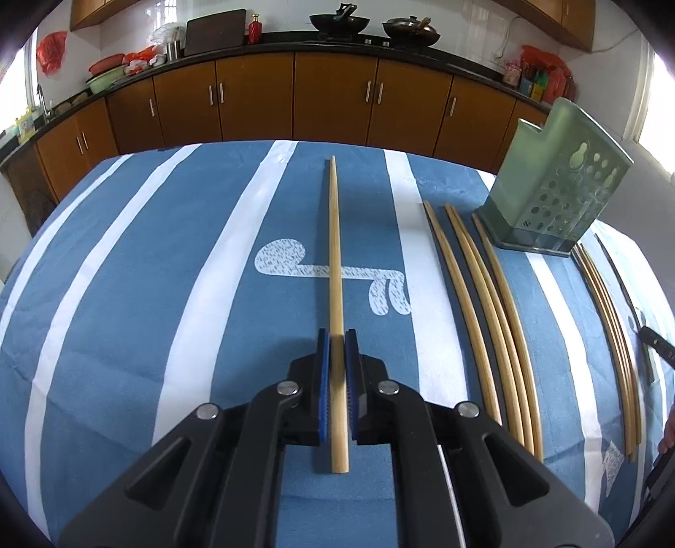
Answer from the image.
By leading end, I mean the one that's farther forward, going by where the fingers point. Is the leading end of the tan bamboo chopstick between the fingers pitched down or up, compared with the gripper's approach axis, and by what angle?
Up by 37°

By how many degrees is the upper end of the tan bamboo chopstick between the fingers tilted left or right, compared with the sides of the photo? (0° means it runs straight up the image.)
Left by 1°

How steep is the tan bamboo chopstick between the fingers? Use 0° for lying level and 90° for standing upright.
0°

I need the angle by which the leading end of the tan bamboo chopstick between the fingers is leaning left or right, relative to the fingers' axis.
Left by 1°

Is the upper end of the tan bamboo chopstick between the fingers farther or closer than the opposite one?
Farther

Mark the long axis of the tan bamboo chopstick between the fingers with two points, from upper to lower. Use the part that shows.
(x=333, y=156) and (x=339, y=473)

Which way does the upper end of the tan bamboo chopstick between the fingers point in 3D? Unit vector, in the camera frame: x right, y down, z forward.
(-0.02, -0.78, 0.62)

